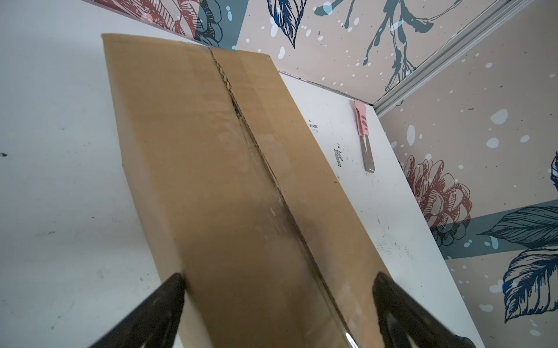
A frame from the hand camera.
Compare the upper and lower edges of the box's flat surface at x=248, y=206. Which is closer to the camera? the lower edge
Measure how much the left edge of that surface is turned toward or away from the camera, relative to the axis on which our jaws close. toward the camera by 25°
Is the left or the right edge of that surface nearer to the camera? the left edge
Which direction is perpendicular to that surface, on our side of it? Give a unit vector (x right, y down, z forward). x=0.43, y=-0.42, z=-0.80
